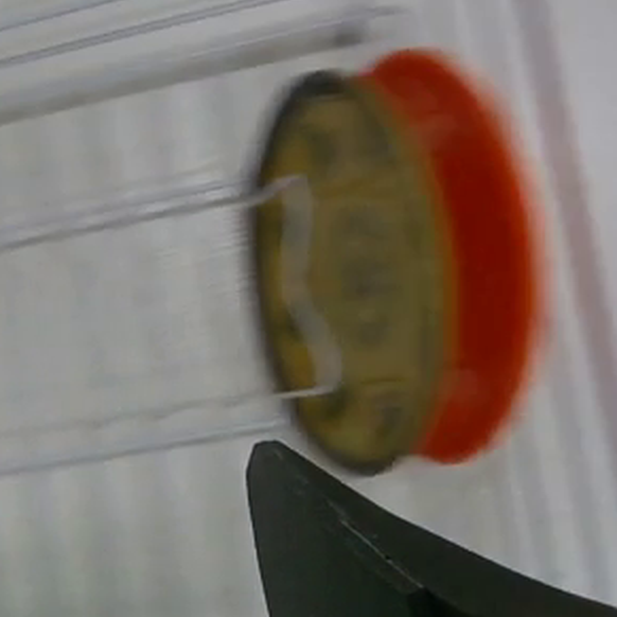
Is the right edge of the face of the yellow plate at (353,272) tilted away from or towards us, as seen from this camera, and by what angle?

60 degrees towards

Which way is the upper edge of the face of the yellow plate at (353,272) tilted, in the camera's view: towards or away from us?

Towards

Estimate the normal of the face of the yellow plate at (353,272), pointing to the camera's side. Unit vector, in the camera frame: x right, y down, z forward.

x=-0.89, y=0.11, z=-0.45

